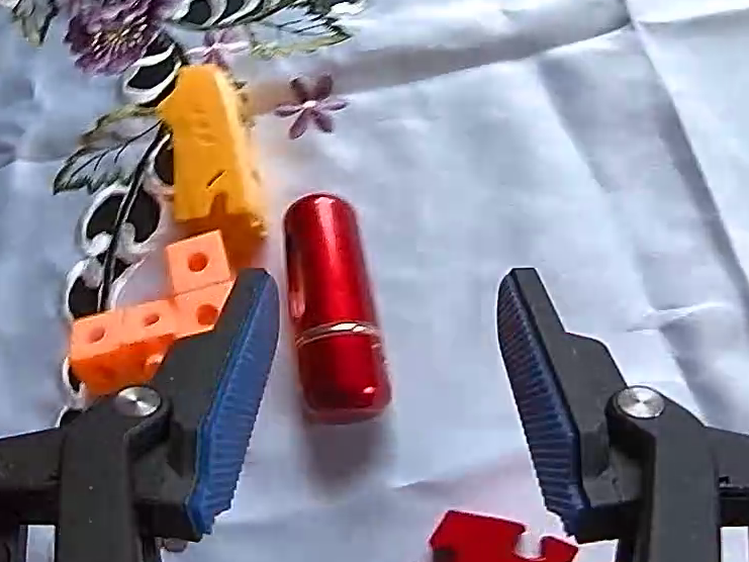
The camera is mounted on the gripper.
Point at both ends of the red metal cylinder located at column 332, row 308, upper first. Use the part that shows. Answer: column 318, row 193 and column 348, row 423
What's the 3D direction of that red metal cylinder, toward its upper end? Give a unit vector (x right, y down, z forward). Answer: x=-0.14, y=-0.91, z=0.39
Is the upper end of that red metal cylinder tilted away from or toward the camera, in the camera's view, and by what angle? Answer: Away by 22°
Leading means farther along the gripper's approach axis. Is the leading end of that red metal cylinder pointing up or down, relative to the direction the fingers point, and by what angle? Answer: Up by 37°
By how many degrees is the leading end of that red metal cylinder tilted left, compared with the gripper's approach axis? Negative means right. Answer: 11
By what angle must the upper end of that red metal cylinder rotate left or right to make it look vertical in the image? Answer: Turn it right by 7°
